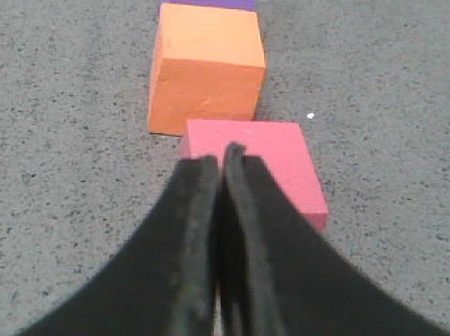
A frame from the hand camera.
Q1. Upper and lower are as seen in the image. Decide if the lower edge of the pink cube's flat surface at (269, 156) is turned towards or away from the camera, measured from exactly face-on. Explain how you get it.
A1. Normal (right, down, forward): [0.16, -0.68, -0.71]
Result: towards the camera

